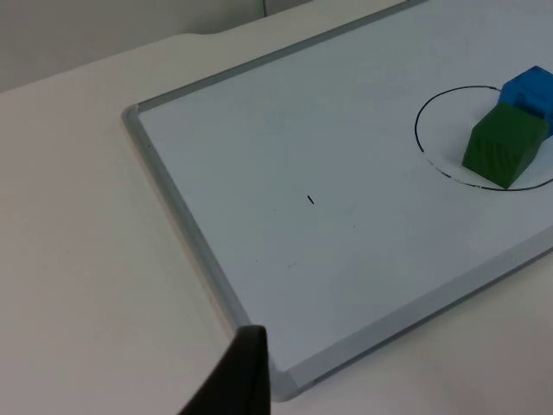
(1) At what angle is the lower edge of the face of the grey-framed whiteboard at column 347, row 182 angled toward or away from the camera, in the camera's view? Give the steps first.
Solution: Normal (right, down, forward): (-0.08, -0.65, -0.76)
Result: toward the camera by 43°
